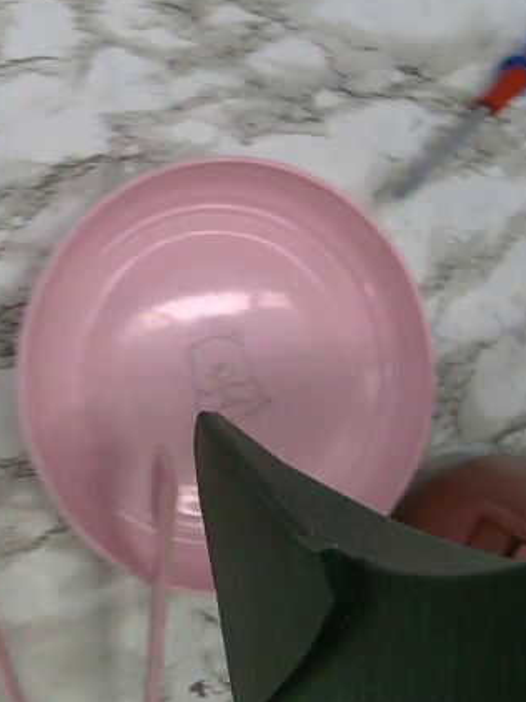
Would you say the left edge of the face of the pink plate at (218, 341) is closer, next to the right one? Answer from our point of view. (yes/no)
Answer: Yes
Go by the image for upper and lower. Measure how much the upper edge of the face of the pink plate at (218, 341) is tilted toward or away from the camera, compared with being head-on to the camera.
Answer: 1 deg toward the camera
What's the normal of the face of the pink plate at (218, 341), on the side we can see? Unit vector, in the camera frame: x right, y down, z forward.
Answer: (0.43, 0.02, -0.90)
